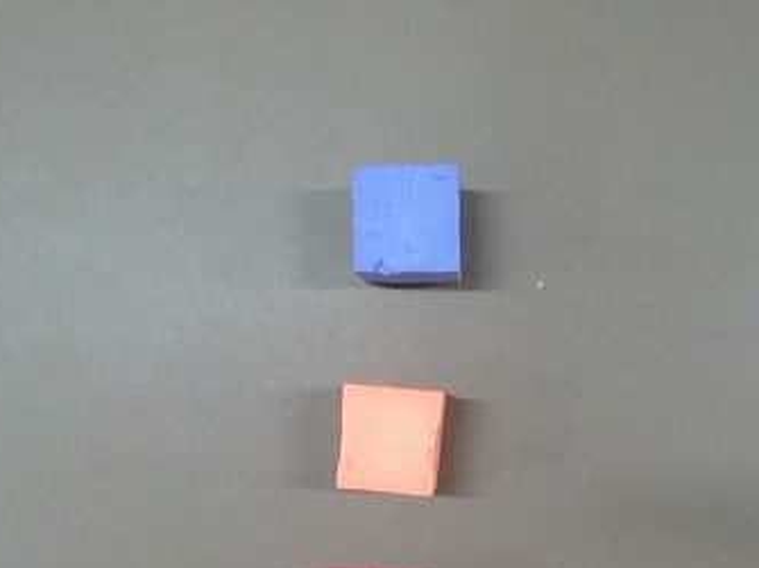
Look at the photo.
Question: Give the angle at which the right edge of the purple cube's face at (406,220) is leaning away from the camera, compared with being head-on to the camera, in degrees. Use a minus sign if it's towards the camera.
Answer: -3

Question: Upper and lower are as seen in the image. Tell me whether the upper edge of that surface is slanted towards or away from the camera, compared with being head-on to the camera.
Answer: Away from the camera.

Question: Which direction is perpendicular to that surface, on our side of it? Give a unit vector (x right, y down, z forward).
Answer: (-0.08, -0.08, -0.99)

